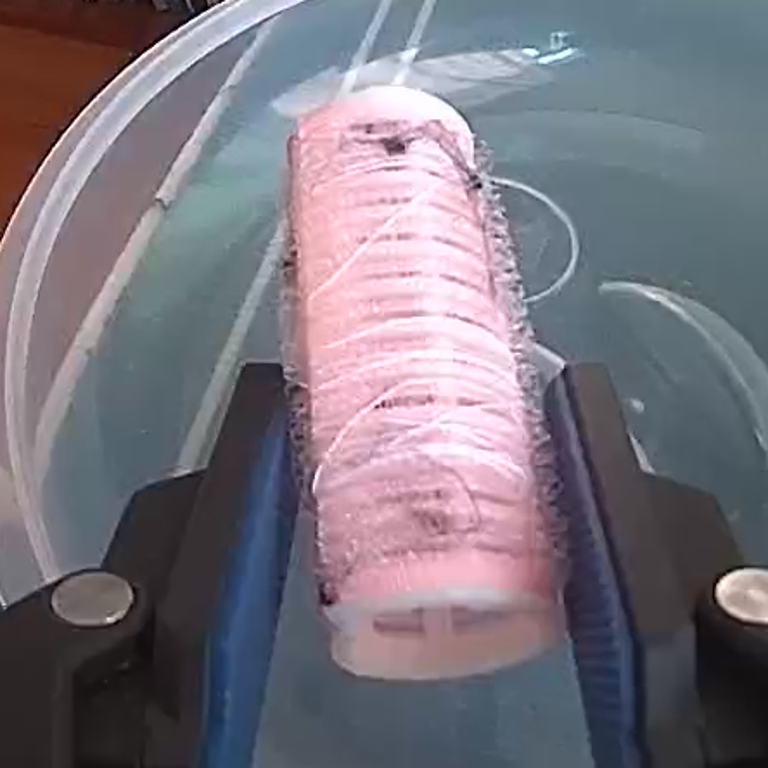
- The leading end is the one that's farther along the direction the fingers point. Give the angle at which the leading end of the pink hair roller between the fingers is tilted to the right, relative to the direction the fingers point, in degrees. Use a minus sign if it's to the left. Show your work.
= Ends: upper (371, 81); lower (457, 681)
Axis, lower to upper (right, down, forward): [-0.10, -0.84, 0.54]
Fingers: [0.02, -0.49, 0.87]
Result: -8
